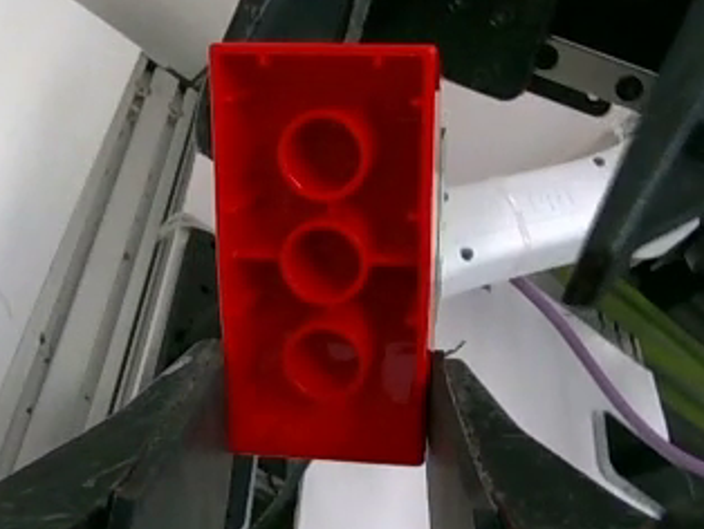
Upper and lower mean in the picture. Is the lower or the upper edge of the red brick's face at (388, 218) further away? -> Lower.
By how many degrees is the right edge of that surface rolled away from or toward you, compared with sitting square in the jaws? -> 7 degrees toward.
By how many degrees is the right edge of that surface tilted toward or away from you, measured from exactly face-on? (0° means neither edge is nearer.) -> 6 degrees toward.
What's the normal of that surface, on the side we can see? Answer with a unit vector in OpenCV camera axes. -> [-0.14, 0.24, -0.96]
